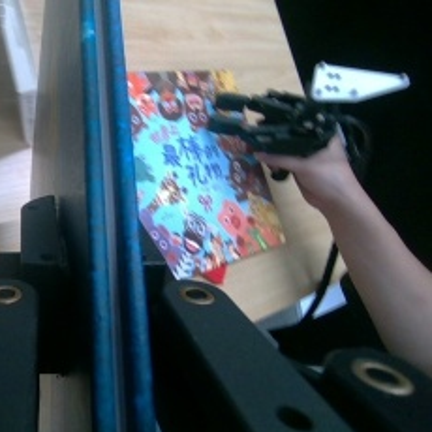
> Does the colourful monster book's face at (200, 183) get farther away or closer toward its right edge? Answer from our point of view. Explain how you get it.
Normal (right, down, forward): x=0.75, y=-0.20, z=-0.63
Result: Farther away.
